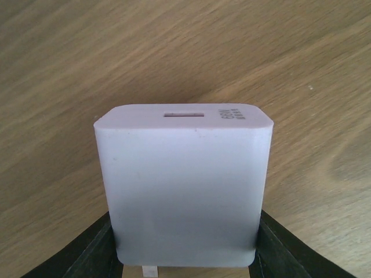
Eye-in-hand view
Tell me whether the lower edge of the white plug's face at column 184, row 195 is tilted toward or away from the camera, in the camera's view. Away
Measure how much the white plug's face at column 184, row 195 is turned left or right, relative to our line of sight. 3° left
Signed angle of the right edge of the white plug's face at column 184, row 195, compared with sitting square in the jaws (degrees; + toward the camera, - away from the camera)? 3
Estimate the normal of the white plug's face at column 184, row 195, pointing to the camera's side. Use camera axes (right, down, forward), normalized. [-0.04, 0.30, -0.95]
